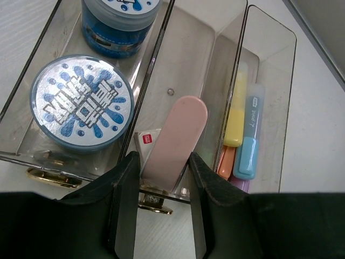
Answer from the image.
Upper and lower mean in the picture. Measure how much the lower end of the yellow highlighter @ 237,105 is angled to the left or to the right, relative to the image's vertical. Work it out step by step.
Ends: lower 232,146; upper 243,62
Result: left by 8 degrees

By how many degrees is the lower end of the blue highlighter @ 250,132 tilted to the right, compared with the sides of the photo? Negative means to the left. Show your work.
Ends: lower 244,179; upper 257,83
Result: -8

